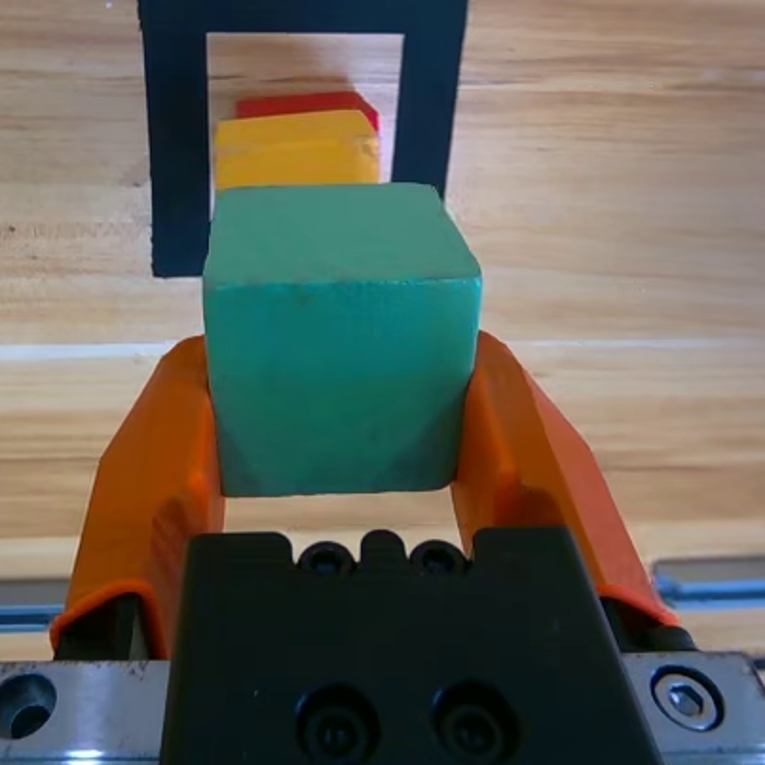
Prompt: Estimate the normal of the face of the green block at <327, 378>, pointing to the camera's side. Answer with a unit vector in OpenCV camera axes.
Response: x=0.12, y=0.56, z=-0.82

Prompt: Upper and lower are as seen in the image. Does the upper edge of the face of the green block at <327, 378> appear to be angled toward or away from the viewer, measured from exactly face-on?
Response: toward the viewer

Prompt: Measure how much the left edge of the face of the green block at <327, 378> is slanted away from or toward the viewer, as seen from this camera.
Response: 4° toward the viewer

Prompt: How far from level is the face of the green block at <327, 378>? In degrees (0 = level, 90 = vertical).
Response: 5°

